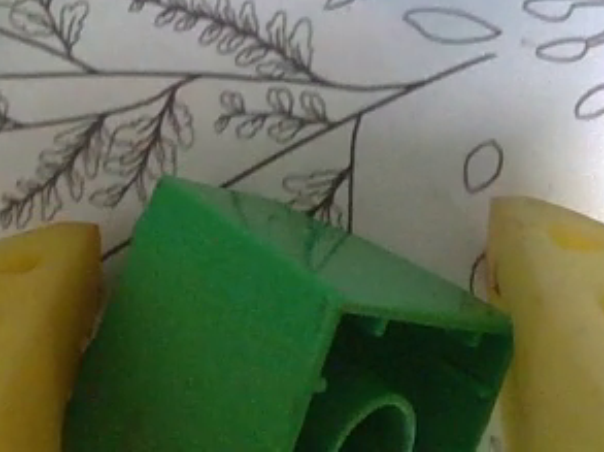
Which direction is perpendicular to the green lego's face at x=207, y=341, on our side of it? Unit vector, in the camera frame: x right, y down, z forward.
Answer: [-0.62, -0.07, -0.79]
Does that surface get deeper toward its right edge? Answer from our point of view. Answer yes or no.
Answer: no
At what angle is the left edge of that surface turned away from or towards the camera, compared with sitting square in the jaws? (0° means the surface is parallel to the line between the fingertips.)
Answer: 39° away
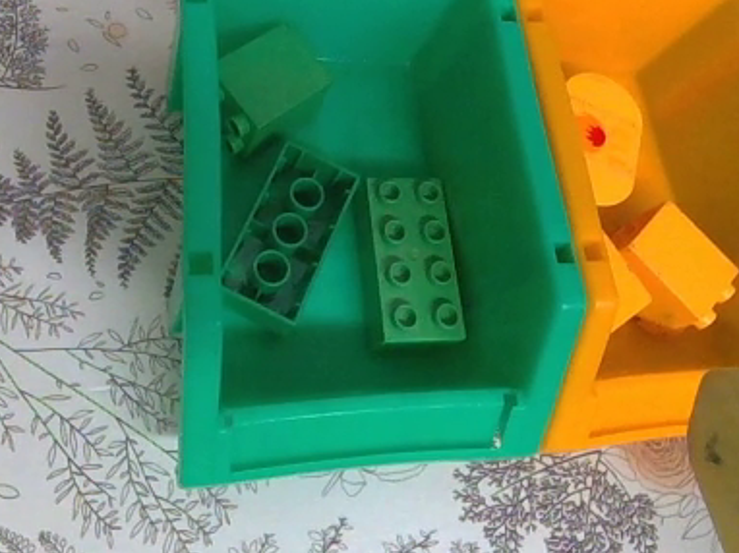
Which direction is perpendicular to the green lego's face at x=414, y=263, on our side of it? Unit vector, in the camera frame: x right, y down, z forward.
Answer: [0.23, -0.25, -0.94]
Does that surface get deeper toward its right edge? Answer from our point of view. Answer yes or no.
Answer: yes
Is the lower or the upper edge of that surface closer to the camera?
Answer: lower
